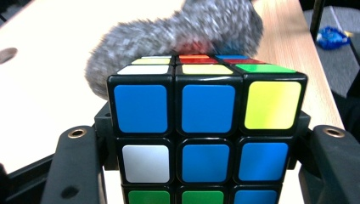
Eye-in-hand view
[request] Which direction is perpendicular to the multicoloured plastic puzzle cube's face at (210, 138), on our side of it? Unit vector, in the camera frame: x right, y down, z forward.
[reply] [-0.01, 0.33, -0.95]
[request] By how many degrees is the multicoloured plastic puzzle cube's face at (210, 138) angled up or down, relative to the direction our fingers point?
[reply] Down by 2°
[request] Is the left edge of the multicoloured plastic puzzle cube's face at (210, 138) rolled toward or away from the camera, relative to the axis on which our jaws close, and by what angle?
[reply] Away from the camera by 1°
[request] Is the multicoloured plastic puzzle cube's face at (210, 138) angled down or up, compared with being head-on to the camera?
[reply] Down
